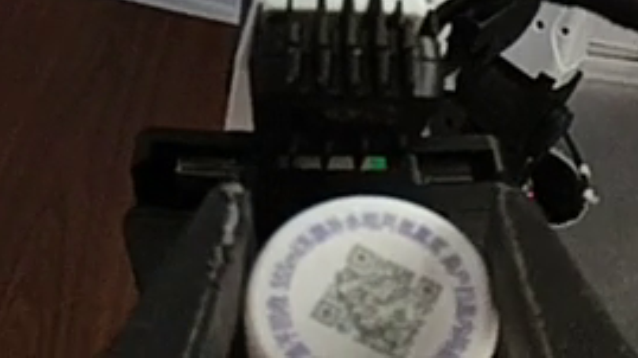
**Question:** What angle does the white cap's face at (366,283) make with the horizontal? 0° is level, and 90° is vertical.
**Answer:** 28°

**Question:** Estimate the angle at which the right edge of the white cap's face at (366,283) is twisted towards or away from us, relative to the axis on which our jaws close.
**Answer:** away from us by 8°

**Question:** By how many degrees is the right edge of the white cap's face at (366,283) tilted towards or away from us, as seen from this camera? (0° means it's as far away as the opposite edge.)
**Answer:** away from us by 8°

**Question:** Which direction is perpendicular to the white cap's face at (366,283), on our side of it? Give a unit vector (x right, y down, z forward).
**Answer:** [0.08, -0.22, -0.97]

